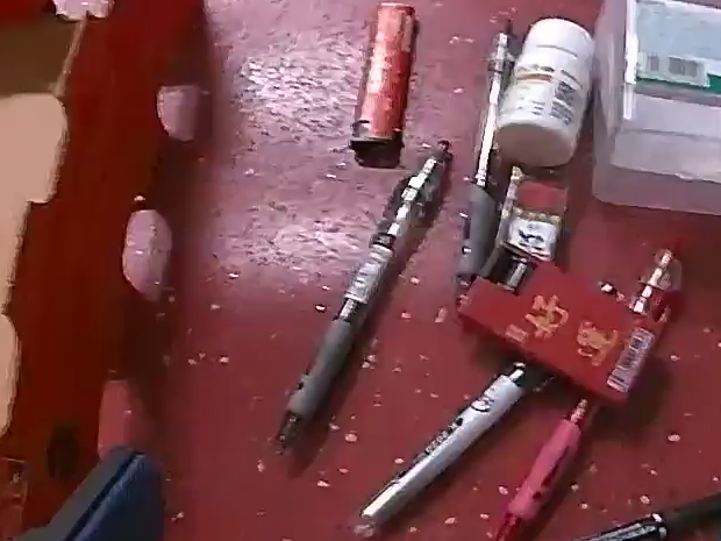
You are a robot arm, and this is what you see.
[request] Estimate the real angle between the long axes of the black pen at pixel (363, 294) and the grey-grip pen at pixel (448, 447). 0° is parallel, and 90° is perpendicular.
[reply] 21 deg
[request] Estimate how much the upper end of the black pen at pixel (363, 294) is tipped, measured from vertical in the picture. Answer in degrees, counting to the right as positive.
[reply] 29
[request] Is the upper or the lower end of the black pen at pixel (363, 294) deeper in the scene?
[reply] upper
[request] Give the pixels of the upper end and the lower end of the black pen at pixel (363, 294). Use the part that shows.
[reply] (447, 142) and (281, 447)
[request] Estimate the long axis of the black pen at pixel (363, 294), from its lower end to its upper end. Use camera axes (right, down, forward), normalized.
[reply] x=0.47, y=-0.84, z=0.27
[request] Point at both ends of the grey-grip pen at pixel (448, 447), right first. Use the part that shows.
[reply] (537, 359) and (357, 532)
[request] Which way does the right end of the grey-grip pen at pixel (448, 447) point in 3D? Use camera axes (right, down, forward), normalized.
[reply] x=0.74, y=-0.67, z=0.09
